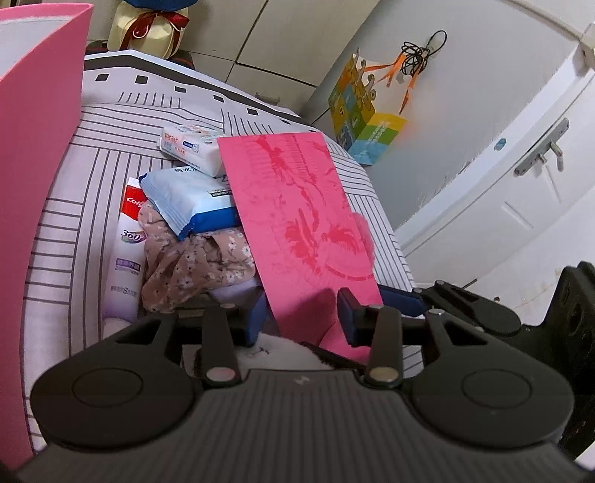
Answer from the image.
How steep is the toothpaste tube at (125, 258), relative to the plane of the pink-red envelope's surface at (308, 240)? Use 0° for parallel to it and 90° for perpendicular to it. 26 deg
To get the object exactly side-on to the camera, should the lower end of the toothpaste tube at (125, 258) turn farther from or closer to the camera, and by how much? turn it 37 deg farther from the camera
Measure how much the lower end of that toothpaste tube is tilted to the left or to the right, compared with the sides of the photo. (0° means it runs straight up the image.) 6 deg left
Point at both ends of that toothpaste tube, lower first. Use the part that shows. (122, 337) and (138, 179)
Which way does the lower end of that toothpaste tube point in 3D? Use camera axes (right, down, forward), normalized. [0.27, 0.78, -0.56]
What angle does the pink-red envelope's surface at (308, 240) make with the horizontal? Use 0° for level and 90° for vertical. 27 deg
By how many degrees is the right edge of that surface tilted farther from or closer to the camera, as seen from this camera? 19 deg farther
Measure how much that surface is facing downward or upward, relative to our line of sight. 13 deg up
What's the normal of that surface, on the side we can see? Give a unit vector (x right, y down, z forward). [0.28, -0.21, -0.94]
